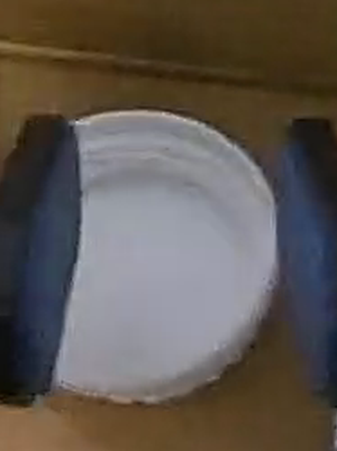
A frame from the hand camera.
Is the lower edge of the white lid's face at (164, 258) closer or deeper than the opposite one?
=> closer
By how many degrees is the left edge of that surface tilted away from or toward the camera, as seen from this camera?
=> away from the camera by 7 deg
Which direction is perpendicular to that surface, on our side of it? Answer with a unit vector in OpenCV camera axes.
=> x=-0.11, y=-0.29, z=-0.95
